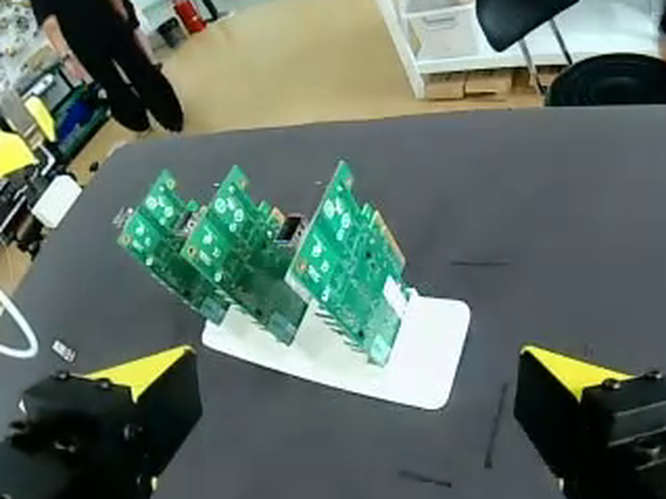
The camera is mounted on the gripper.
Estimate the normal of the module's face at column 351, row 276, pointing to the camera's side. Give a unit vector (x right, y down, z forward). [0.82, 0.08, -0.57]
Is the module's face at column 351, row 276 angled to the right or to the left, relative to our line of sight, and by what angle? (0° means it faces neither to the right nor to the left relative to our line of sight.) right by 58 degrees
